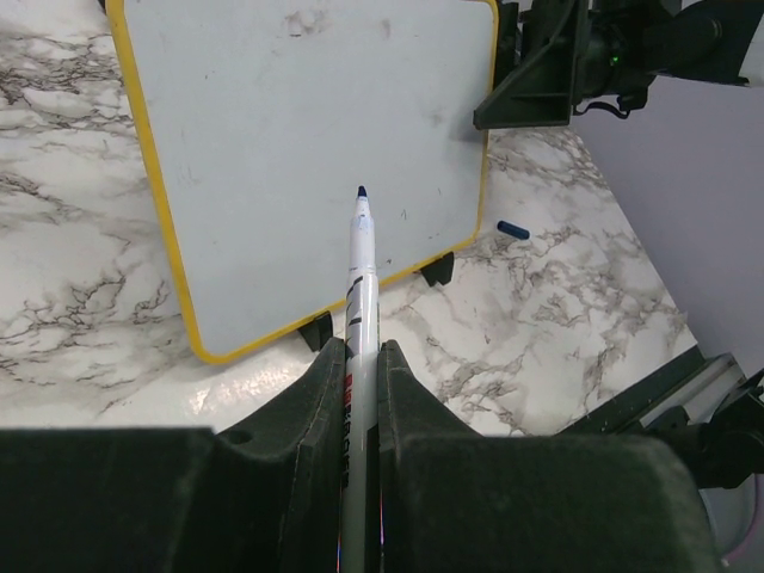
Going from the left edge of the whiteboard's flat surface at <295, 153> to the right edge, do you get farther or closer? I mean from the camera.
farther
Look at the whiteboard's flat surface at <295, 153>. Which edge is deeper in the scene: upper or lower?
the lower edge
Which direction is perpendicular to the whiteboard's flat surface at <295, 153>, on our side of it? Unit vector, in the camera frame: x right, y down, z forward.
[0.71, 0.32, -0.63]
